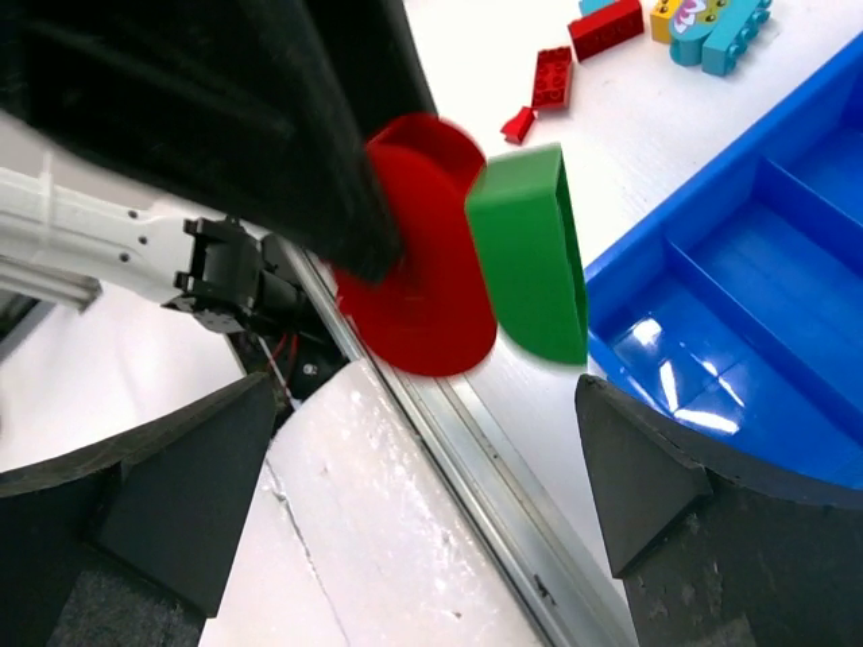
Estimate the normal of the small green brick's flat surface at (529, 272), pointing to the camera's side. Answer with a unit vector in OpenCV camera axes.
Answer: x=-0.24, y=0.56, z=-0.79
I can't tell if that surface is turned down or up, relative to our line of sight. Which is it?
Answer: down
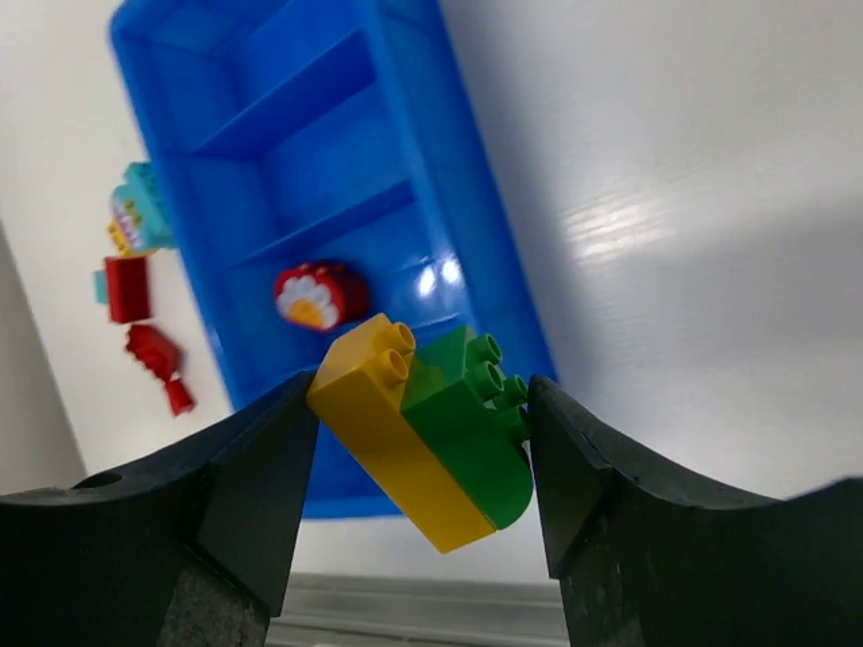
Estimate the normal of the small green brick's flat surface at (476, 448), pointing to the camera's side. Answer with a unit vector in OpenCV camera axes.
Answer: x=-0.09, y=0.41, z=-0.91
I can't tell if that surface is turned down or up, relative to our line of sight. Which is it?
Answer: down
